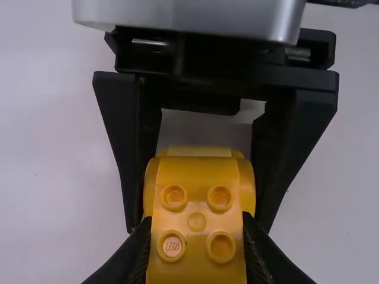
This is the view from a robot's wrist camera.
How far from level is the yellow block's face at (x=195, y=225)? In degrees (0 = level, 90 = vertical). 2 degrees
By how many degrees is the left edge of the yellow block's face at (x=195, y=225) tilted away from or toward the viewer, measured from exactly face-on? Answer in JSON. {"direction": "toward", "degrees": 1}
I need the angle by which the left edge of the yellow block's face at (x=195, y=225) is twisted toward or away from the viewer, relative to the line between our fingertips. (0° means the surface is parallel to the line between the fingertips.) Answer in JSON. {"direction": "toward", "degrees": 1}
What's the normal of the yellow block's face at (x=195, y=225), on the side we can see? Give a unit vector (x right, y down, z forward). (-0.01, -0.47, -0.88)
